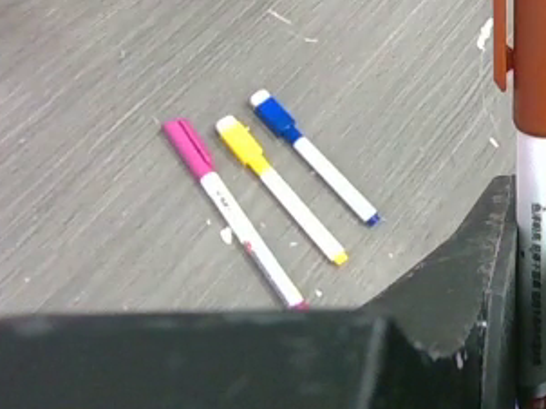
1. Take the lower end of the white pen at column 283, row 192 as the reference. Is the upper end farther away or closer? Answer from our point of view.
Farther away
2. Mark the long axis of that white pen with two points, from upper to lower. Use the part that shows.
column 222, row 119 and column 343, row 263
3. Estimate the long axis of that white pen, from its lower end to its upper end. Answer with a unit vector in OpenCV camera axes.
[-0.62, -0.77, 0.14]
